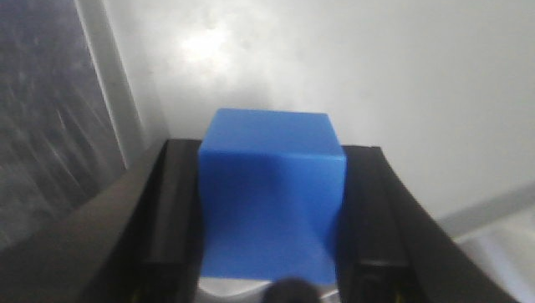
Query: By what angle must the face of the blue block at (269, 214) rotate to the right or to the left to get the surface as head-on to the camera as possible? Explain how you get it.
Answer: Normal (right, down, forward): [-0.05, 0.52, -0.85]
Result: Turn it 4° right.
